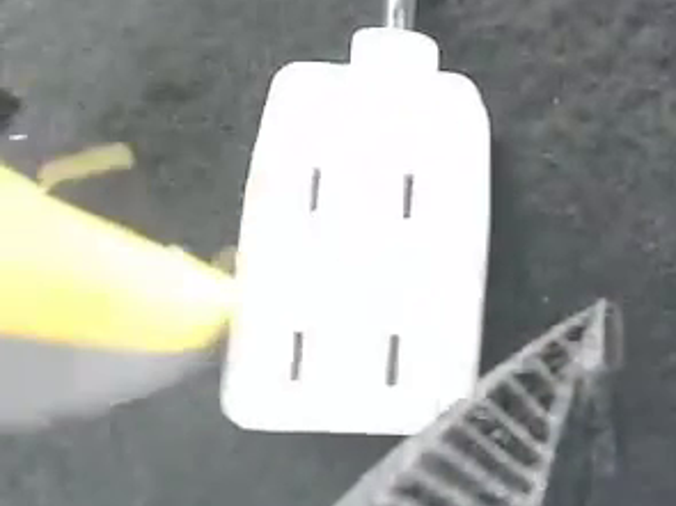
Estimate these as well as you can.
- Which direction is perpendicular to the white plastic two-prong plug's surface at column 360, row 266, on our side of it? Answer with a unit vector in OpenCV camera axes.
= x=-0.29, y=-0.17, z=-0.94
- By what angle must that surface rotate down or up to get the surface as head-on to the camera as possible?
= turn it 9° down
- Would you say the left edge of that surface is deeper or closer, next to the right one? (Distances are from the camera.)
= deeper
